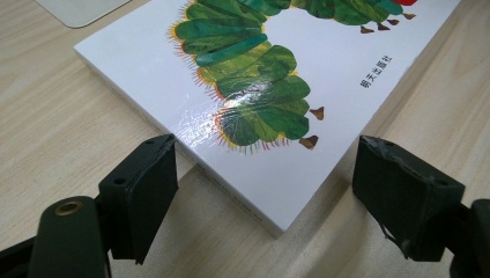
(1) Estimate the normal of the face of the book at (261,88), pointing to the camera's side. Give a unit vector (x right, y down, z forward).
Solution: x=0.04, y=-0.47, z=-0.88
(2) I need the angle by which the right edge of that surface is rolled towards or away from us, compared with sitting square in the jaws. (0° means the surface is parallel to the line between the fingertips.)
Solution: 2 degrees away.
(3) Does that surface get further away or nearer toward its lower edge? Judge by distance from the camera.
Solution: Nearer.
